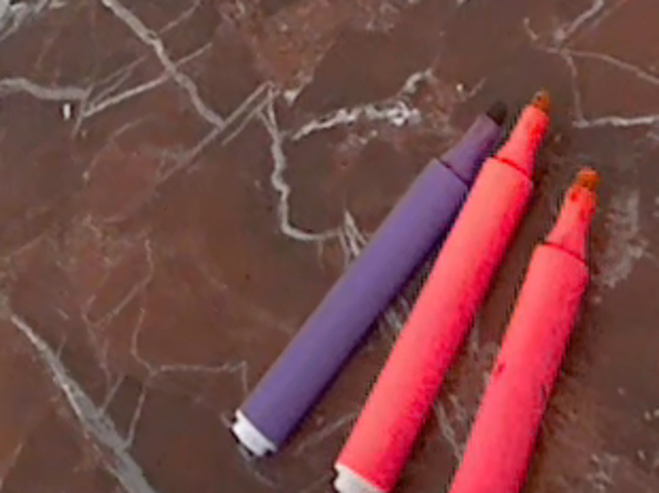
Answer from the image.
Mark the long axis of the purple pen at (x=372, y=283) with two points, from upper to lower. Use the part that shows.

(x=494, y=121) and (x=246, y=450)

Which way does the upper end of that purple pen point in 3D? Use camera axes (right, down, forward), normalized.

x=0.64, y=-0.77, z=-0.03

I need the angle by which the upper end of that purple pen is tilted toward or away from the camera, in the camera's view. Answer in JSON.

{"direction": "toward", "degrees": 2}

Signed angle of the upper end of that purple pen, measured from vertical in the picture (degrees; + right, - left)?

37

